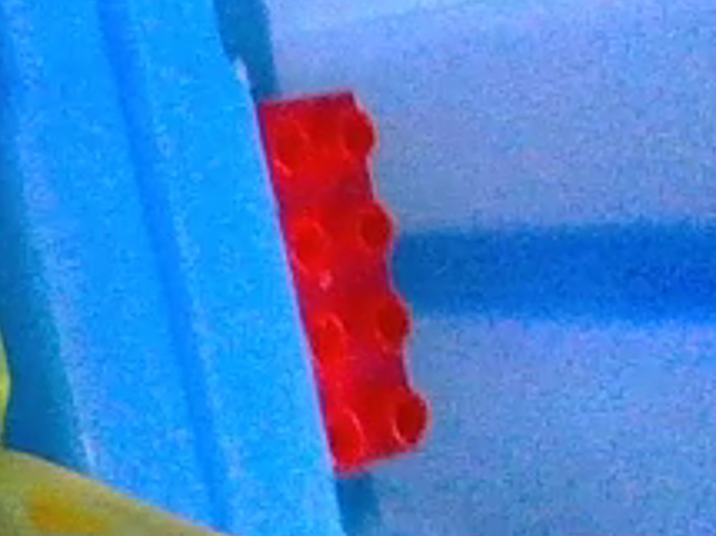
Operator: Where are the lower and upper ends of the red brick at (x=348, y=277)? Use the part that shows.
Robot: (x=391, y=472) and (x=307, y=95)
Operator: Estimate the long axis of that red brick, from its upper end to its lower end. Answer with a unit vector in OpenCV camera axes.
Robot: (0.17, 0.97, 0.17)
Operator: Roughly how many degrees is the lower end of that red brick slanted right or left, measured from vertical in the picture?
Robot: 13 deg right
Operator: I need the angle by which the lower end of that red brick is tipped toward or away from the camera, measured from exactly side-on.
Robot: 11 deg away
